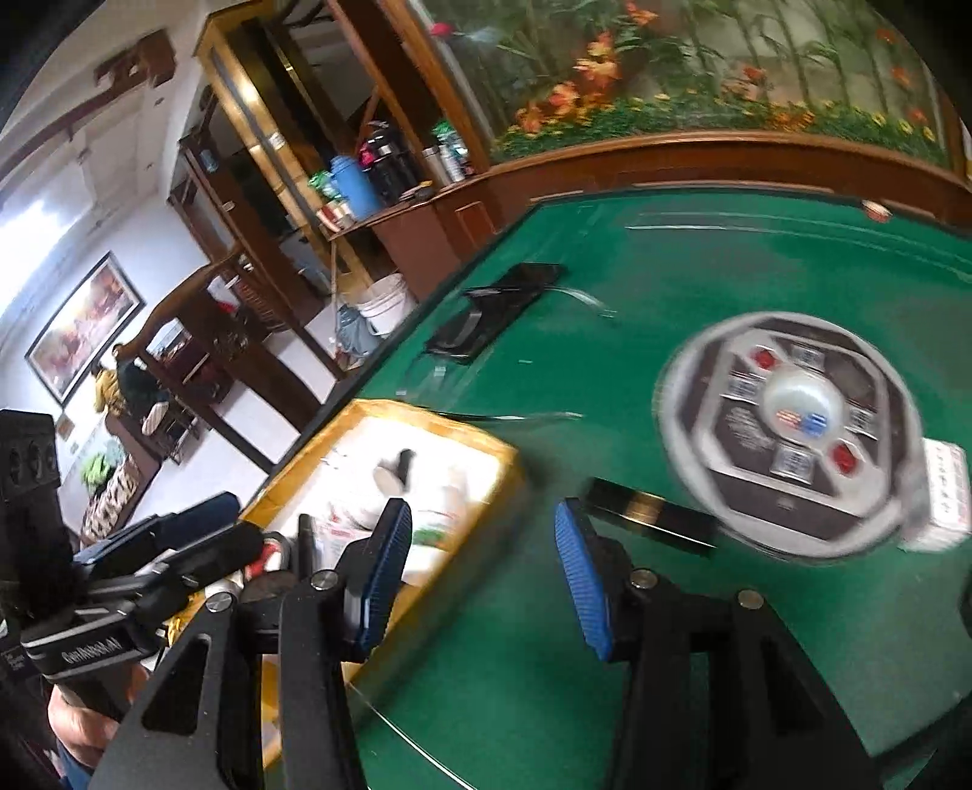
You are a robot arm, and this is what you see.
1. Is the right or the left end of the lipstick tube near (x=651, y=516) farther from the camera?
Left.
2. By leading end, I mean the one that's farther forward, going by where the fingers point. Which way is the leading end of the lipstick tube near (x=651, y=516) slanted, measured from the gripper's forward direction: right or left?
Left.
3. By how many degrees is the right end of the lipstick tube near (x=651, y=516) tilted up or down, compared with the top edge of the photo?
Down by 21°.
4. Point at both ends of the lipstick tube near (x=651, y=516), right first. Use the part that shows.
(x=717, y=541) and (x=584, y=489)
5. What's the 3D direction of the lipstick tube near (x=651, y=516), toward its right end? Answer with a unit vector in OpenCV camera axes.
[0.74, 0.23, -0.63]
